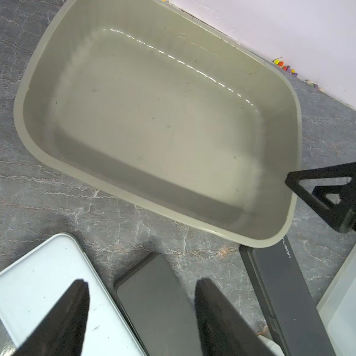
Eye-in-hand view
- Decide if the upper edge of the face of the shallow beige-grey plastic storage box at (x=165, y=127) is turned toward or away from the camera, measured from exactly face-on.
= away from the camera
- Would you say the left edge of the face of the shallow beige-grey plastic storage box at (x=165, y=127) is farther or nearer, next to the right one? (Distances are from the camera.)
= nearer
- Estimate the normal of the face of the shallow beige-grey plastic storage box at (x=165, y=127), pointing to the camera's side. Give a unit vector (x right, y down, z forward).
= [0.41, -0.21, -0.89]
